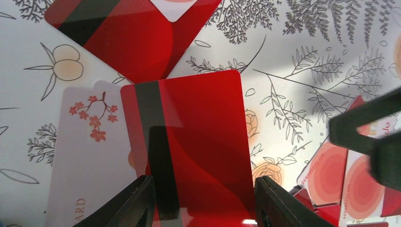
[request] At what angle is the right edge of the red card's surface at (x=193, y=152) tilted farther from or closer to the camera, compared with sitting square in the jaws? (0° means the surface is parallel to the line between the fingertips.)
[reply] 4° closer to the camera
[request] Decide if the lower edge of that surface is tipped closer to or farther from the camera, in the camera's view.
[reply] Farther from the camera
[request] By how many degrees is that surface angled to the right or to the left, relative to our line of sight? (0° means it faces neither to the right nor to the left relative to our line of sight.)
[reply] 8° to the left
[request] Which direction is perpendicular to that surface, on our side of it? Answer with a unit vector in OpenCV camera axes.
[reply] x=-0.09, y=0.13, z=-0.99
